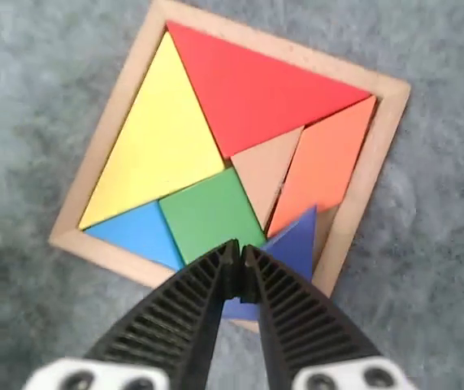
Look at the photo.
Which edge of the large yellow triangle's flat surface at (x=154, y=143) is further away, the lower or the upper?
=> the upper edge
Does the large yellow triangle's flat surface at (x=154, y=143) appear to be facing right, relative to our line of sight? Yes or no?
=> no
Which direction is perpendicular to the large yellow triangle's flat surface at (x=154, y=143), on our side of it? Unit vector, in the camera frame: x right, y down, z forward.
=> x=-0.15, y=-0.08, z=-0.99
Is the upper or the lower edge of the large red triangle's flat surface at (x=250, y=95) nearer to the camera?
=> the lower edge
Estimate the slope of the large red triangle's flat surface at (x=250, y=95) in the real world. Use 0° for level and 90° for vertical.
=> 1°
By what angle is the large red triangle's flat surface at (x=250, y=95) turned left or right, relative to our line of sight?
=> 6° left
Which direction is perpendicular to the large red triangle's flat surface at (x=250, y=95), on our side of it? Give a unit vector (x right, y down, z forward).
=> x=-0.14, y=-0.08, z=-0.99
